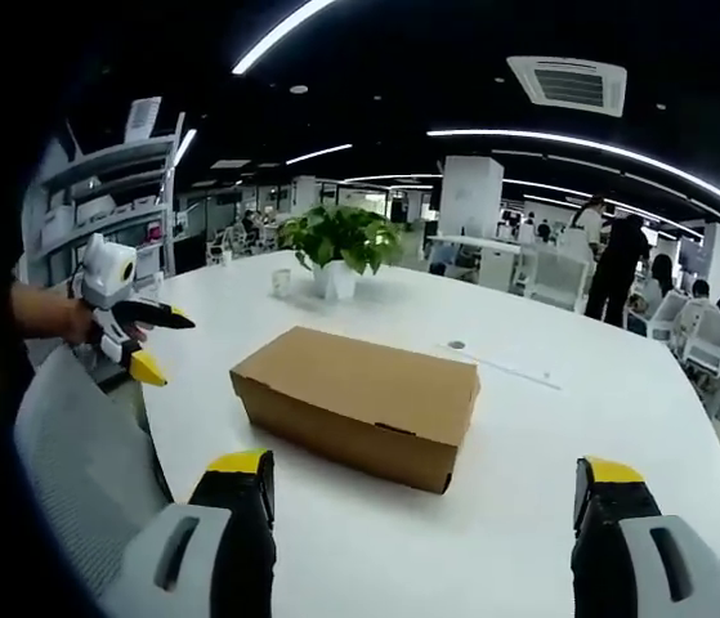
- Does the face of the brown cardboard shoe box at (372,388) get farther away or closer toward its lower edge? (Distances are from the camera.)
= Closer
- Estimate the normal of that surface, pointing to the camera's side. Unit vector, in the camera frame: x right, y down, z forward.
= x=0.00, y=-0.94, z=-0.35
